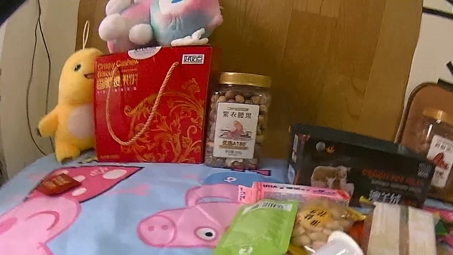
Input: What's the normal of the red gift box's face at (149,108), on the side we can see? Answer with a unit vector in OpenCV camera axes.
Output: x=-0.11, y=0.20, z=-0.97
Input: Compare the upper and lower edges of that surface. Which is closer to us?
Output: The upper edge
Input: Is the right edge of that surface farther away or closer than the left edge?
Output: Closer
